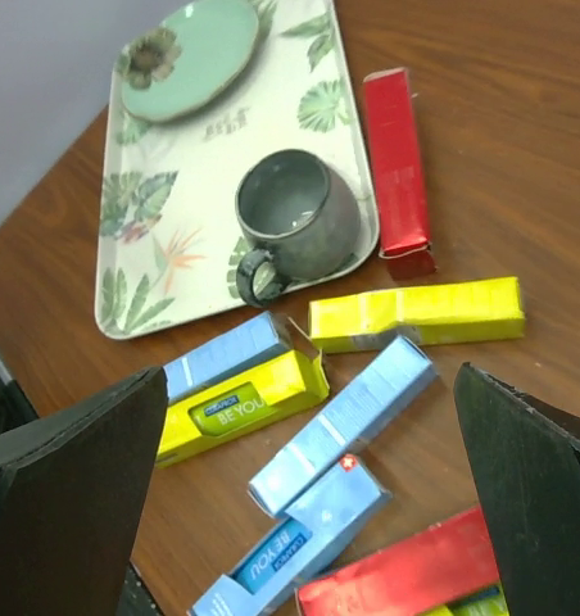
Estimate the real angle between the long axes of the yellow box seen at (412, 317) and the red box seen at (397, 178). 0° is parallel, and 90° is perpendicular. 86°
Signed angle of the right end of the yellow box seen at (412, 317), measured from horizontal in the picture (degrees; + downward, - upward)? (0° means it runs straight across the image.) -6
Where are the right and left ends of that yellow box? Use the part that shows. (523, 305) and (309, 327)
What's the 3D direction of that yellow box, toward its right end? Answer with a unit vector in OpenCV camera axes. x=0.93, y=-0.11, z=-0.34
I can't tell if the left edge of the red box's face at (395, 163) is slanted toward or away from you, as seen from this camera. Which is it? away
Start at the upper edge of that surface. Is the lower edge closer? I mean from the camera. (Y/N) Y
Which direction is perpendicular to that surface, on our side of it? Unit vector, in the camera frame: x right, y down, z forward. x=-0.41, y=-0.38, z=-0.83
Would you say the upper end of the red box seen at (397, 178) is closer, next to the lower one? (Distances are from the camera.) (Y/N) N
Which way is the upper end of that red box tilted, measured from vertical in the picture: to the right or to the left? left
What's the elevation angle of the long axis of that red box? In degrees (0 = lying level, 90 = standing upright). 1°
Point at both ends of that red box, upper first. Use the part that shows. (381, 71) and (411, 277)
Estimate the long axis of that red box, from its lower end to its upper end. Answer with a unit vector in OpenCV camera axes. x=-0.02, y=-0.90, z=0.43
